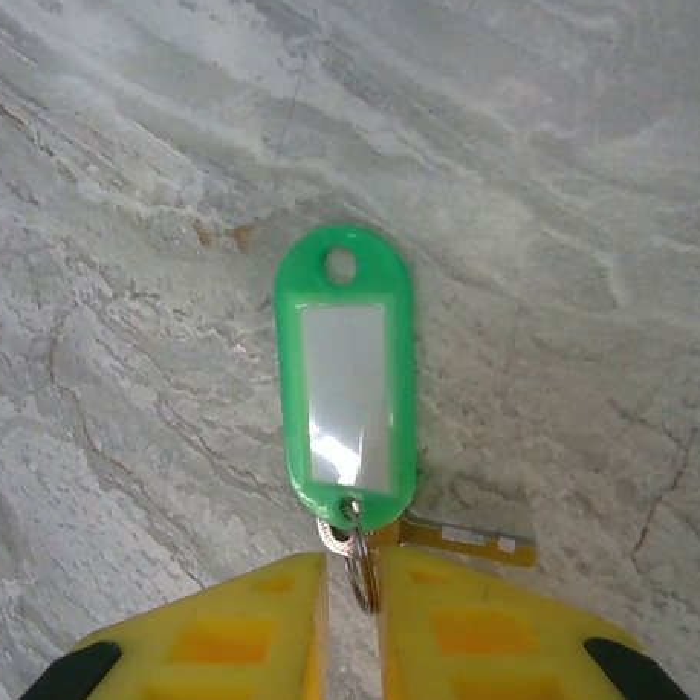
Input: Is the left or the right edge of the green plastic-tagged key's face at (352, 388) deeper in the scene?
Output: Left.
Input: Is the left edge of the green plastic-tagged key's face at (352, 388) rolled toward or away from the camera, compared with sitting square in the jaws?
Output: Away.
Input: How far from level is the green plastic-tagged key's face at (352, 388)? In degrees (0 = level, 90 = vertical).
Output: 6 degrees.
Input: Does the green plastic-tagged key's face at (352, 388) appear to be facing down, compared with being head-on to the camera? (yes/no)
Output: Yes.
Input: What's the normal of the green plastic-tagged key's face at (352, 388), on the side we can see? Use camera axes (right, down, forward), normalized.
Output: x=-0.34, y=0.20, z=-0.92
